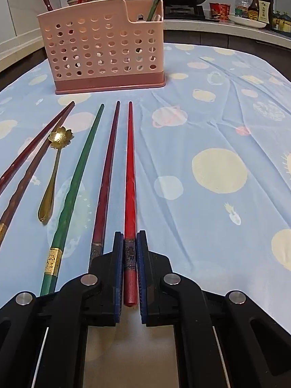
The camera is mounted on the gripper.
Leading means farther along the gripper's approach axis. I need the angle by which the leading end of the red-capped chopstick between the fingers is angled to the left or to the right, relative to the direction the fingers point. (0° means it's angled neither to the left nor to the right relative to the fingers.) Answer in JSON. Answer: {"direction": "none", "degrees": 0}
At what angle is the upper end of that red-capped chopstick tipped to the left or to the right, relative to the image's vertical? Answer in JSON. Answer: {"direction": "none", "degrees": 0}
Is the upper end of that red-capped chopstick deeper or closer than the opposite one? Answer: deeper
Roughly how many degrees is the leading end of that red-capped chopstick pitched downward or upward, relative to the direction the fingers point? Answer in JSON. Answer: {"direction": "up", "degrees": 29}
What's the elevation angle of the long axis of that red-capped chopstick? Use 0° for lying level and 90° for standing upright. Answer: 5°
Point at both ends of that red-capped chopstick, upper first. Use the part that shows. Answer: [130, 101] and [130, 306]
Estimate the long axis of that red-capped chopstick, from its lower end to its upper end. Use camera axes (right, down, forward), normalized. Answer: [-0.05, -0.72, 0.69]
